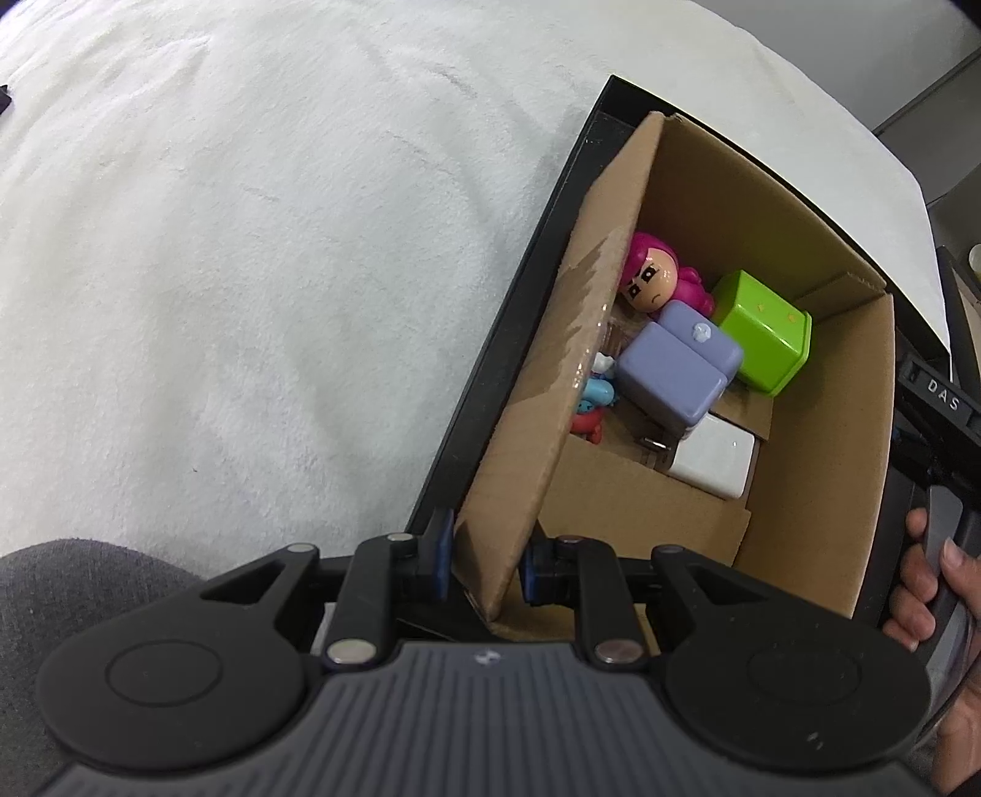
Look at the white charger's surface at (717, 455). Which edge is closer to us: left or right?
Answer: the left edge
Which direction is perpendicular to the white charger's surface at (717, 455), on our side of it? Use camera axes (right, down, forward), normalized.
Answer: (0.12, -0.22, -0.97)
